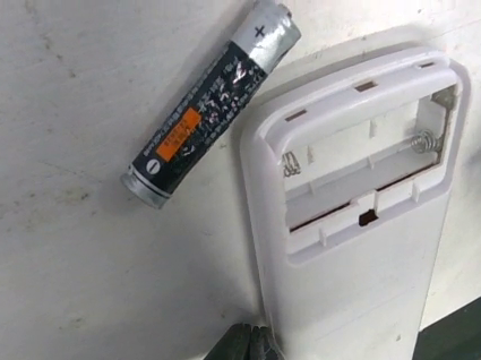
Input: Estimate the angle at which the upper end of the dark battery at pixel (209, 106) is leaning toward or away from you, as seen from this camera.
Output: 1° toward
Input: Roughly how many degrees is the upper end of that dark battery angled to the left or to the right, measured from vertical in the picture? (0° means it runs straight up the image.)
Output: 39° right
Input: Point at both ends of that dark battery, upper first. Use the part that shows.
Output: (288, 10) and (137, 196)
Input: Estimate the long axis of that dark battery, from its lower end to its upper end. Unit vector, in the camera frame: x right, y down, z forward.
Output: x=0.65, y=-0.75, z=-0.09
